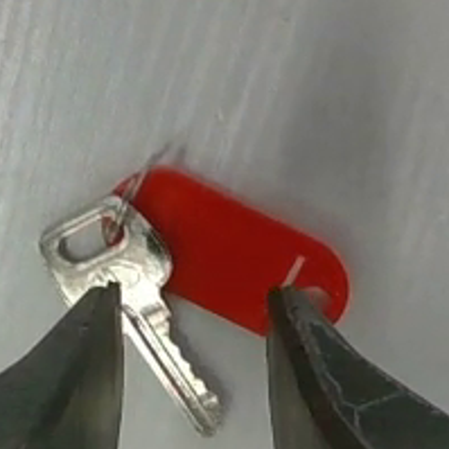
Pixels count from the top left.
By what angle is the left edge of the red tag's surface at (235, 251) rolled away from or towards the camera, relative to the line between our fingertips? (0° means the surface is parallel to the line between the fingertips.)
6° away from the camera
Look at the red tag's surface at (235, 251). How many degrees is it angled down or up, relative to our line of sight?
17° down
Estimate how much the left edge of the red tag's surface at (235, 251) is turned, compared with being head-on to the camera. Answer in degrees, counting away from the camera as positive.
4
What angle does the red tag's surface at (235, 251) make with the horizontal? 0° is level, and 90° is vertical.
2°
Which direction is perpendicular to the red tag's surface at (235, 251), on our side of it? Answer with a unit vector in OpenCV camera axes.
[-0.08, 0.27, -0.96]
